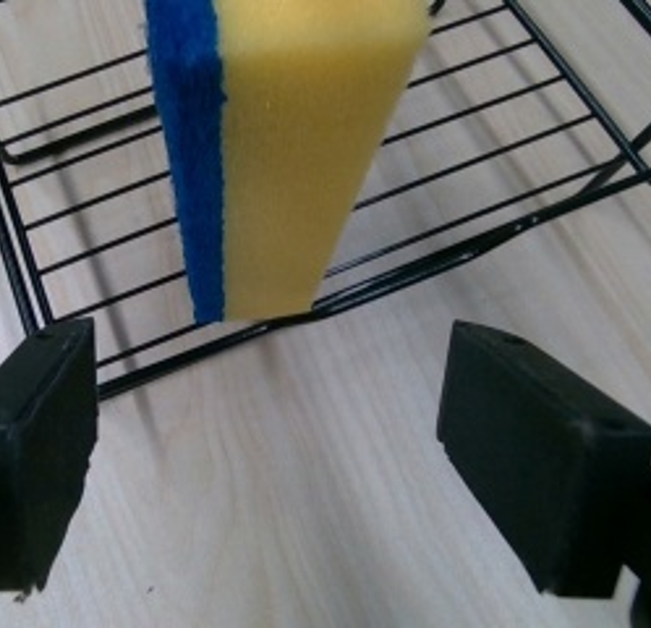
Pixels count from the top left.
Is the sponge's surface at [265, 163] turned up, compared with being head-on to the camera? no
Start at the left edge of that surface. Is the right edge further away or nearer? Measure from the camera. further away
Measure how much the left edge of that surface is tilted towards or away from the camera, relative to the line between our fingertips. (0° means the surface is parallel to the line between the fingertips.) 4 deg towards the camera
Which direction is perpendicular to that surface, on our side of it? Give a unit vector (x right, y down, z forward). x=0.14, y=0.94, z=-0.32
